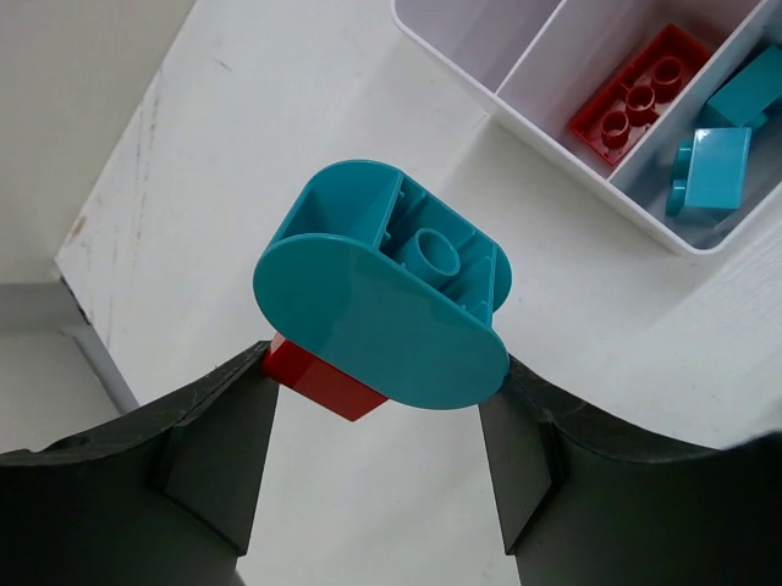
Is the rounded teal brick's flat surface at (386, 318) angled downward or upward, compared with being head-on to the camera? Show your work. Normal (right, down, forward): (-0.21, 0.67, -0.71)
Result: down
